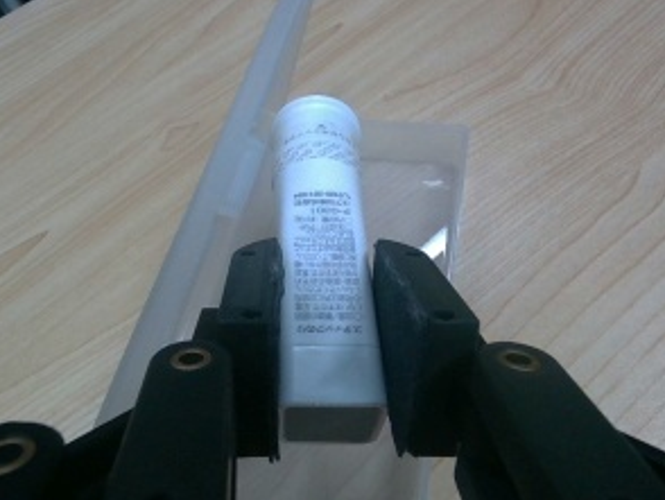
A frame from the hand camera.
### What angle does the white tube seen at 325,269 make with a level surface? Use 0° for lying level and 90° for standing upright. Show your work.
Ends: upper 312,95; lower 339,443
Axis, lower to upper (right, down, forward): (-0.08, -0.87, 0.48)
Up: (-0.09, -0.53, -0.85)
Result: 3 deg

